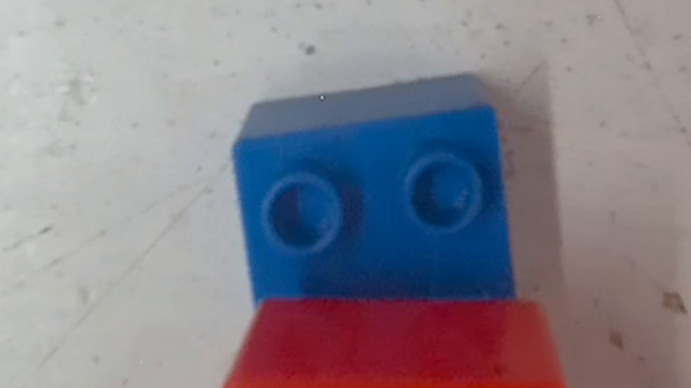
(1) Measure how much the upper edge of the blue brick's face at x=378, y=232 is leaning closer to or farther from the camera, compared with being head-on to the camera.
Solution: 17 degrees closer
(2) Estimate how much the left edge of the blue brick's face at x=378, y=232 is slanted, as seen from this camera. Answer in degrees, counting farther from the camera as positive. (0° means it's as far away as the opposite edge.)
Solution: 0
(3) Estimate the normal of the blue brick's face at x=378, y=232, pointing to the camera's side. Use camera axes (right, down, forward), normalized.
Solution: (-0.04, 0.25, -0.97)
